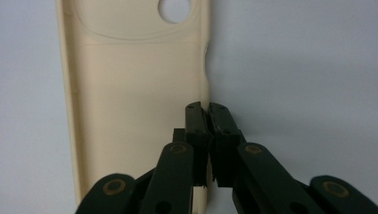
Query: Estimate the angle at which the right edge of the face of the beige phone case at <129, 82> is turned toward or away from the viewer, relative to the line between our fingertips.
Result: 10 degrees toward.
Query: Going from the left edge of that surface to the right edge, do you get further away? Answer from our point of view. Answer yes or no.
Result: No.
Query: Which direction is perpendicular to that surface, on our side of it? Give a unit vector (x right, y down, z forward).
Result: (-0.16, 0.21, -0.96)
